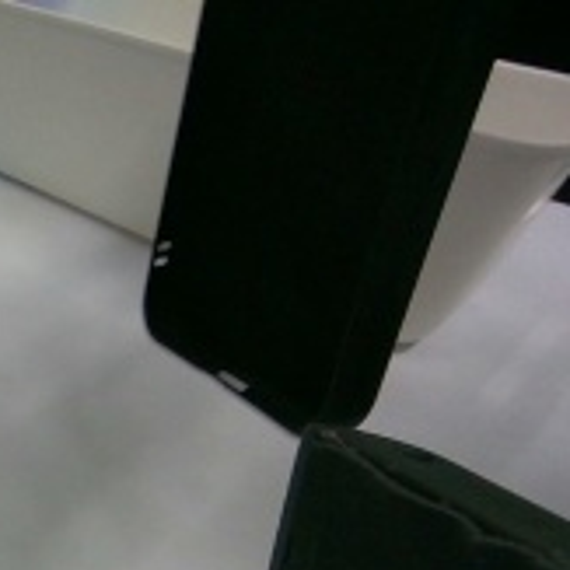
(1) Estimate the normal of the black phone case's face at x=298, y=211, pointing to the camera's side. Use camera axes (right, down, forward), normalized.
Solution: x=-0.60, y=0.09, z=-0.79
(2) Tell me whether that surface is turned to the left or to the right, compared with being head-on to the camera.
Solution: Left.
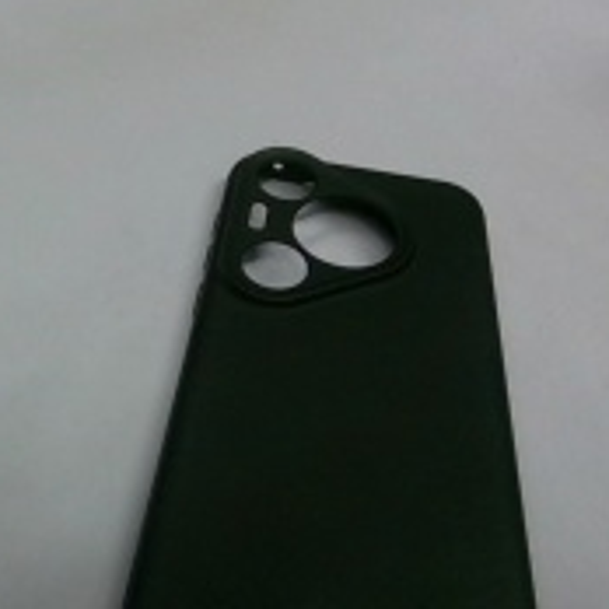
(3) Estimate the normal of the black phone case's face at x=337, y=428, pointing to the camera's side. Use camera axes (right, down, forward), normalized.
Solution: x=0.15, y=-0.64, z=-0.76
